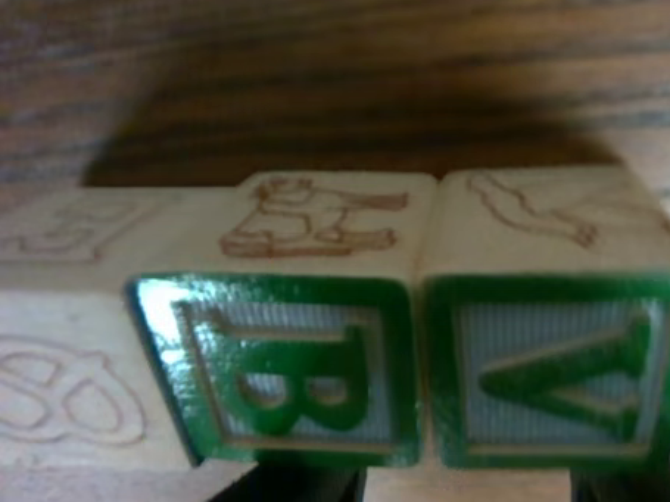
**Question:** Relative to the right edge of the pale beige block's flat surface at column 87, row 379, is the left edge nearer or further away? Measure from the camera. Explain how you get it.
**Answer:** Normal (right, down, forward): [-0.35, 0.45, -0.82]
Result: further away

